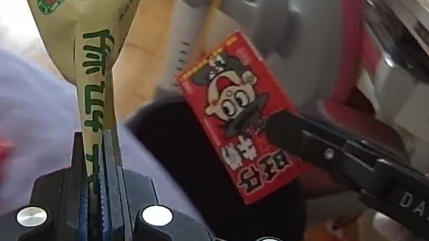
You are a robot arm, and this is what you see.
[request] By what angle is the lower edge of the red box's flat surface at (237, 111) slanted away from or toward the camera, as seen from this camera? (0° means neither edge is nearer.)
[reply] 0 degrees.
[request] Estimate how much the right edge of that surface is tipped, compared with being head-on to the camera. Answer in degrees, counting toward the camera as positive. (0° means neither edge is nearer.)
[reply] 8
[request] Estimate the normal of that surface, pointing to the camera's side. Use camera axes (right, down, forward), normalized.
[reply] [-0.20, 0.03, -0.98]
